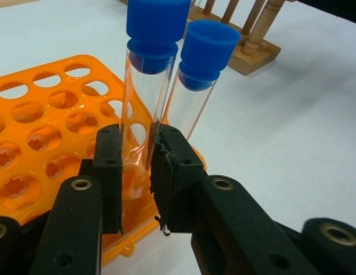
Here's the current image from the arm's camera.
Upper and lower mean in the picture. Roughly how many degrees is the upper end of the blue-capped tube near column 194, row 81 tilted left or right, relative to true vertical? 0 degrees
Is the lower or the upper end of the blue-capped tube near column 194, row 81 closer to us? Upper
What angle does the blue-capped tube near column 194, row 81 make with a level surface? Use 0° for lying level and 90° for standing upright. 86 degrees
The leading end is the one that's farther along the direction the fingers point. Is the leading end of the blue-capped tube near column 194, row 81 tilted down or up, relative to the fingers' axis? Down
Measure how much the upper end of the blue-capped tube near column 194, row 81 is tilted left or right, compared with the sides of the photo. Right by 22 degrees
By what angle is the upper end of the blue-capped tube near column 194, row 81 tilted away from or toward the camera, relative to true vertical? Toward by 4 degrees
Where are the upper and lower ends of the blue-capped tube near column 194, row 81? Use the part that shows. column 217, row 22 and column 173, row 134
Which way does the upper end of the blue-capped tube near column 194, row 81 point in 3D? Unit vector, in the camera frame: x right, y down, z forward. (0.25, -0.60, -0.76)
